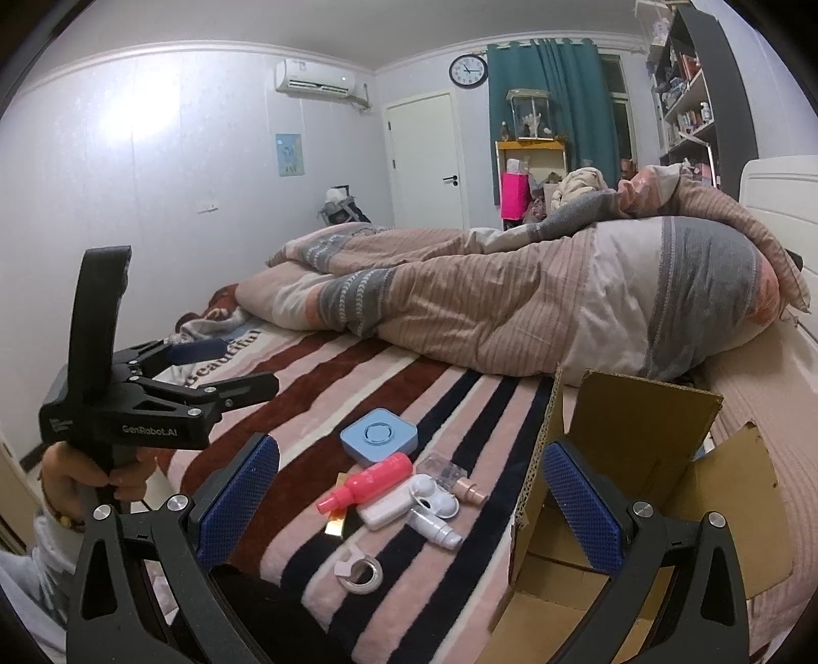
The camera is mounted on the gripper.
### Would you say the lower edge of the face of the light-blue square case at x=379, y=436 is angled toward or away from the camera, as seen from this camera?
toward

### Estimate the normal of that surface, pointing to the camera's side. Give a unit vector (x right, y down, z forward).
x=-0.07, y=-0.89, z=-0.45

